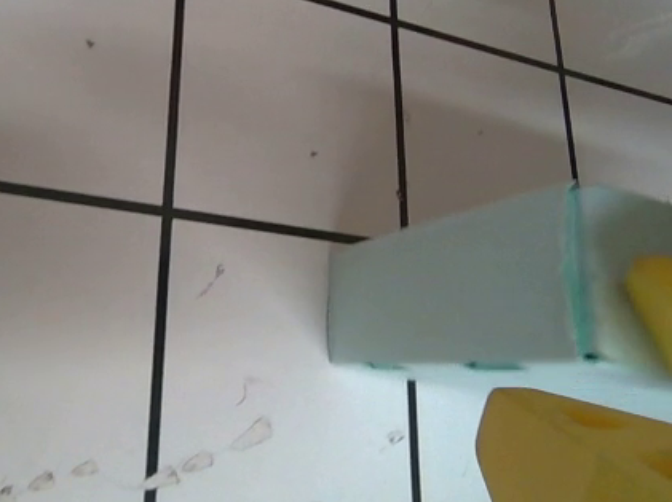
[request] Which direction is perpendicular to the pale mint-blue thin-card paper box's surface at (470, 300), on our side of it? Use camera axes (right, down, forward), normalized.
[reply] (-0.85, -0.15, -0.51)
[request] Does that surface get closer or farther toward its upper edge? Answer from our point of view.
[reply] farther
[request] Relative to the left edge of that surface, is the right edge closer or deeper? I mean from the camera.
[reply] closer
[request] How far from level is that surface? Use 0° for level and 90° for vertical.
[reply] 87°
